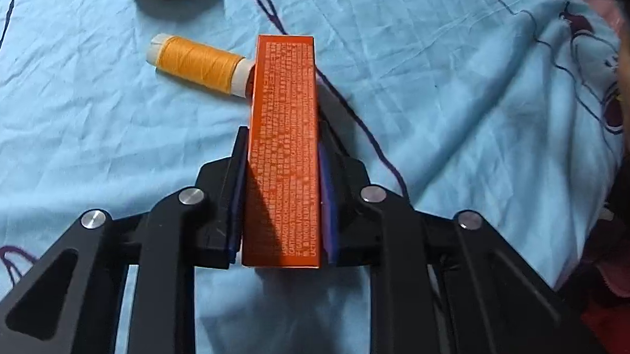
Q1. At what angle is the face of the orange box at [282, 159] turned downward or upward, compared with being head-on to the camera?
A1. 20° up

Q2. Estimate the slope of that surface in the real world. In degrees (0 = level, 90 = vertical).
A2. 2°

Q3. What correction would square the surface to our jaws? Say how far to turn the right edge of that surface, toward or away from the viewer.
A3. turn it 1° away from the viewer

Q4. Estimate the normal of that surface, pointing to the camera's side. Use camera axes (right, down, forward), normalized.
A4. [0.09, -0.30, -0.95]

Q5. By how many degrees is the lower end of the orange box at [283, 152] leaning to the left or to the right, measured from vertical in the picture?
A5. 1° left

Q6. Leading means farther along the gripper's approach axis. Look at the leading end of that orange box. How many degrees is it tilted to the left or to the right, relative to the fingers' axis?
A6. 1° right

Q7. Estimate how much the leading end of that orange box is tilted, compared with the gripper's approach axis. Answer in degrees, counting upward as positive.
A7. 35

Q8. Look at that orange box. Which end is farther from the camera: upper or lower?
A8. upper

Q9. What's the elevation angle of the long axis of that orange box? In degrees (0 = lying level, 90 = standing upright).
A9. 1°

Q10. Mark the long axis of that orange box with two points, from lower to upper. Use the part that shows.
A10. [281, 267] and [285, 35]

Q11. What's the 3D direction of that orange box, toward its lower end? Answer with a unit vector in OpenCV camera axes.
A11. [0.03, 0.95, -0.30]

